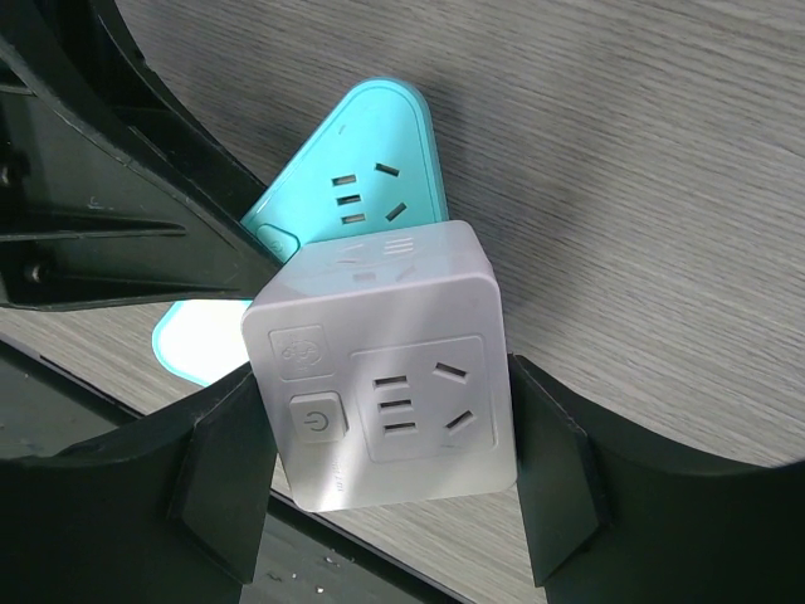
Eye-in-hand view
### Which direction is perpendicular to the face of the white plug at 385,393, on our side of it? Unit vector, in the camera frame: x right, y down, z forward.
(-0.03, 0.31, -0.95)

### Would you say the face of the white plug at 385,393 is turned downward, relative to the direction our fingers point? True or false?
False.

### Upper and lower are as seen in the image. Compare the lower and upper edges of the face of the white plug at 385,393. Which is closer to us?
The upper edge.

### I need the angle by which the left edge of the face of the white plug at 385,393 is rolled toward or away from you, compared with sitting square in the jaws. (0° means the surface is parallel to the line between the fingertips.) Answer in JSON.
{"direction": "away", "degrees": 2}

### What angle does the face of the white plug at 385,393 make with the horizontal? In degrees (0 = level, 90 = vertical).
16 degrees.

